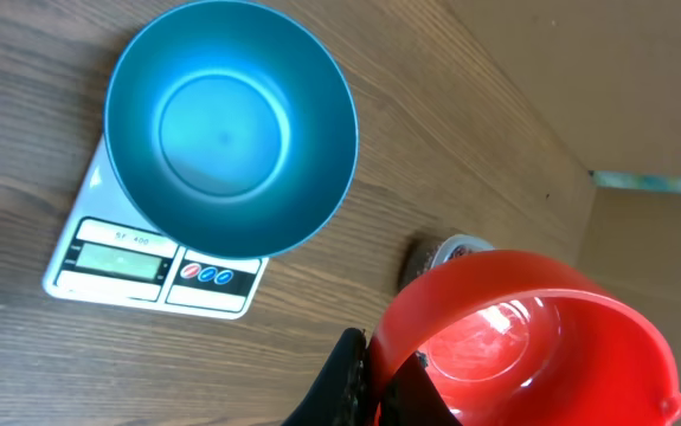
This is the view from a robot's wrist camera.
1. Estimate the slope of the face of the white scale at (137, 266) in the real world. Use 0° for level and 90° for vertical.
7 deg
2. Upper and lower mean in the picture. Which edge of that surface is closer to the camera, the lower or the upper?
upper
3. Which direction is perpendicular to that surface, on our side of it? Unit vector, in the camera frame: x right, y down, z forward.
(0.52, 0.25, -0.82)
